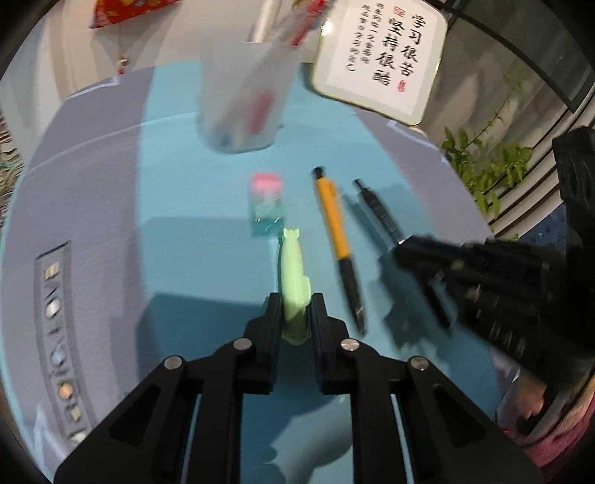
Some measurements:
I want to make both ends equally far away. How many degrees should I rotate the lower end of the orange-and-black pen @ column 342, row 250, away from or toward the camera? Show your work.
Ends: lower column 361, row 336; upper column 318, row 166
Axis, upper to lower (right, down, forward): [0.16, 0.90, -0.41]
Result: Turn it 23 deg away from the camera.
